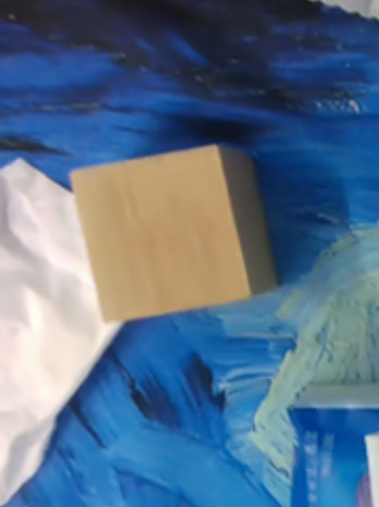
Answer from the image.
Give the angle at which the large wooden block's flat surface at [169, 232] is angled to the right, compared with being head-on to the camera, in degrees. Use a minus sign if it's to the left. -16
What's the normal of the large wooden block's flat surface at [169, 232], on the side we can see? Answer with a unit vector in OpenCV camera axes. [-0.26, 0.05, -0.97]
